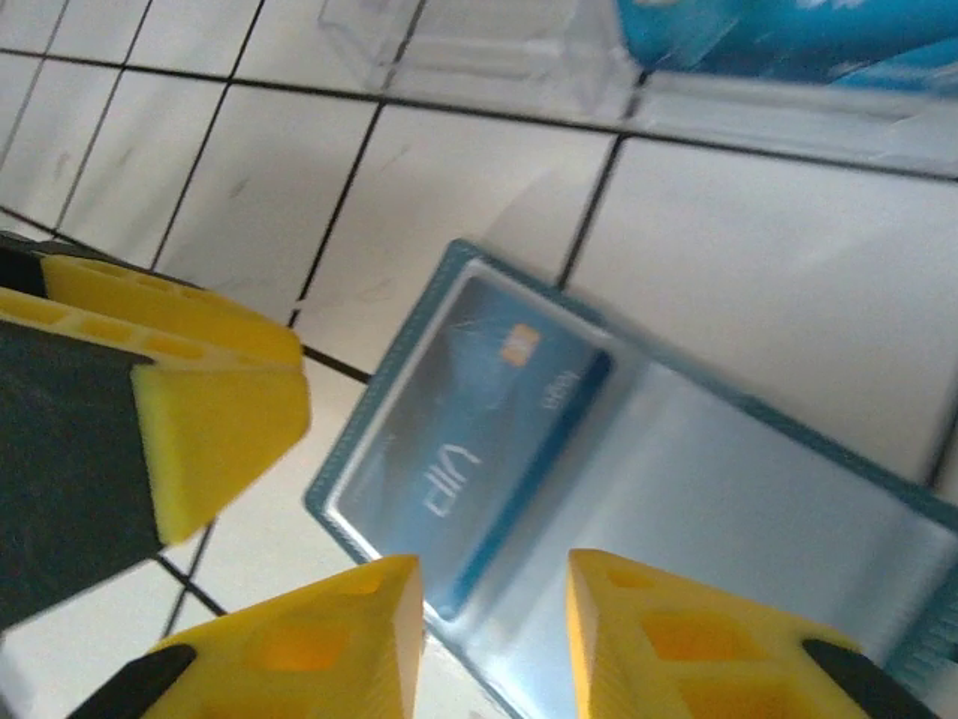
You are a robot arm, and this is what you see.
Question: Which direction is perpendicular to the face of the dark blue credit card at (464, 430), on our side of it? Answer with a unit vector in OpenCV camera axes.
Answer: (-0.48, -0.21, -0.85)

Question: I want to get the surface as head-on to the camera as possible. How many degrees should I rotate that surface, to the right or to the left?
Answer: Turn it right by 30°

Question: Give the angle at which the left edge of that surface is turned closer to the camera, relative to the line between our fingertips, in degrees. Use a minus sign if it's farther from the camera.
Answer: -27

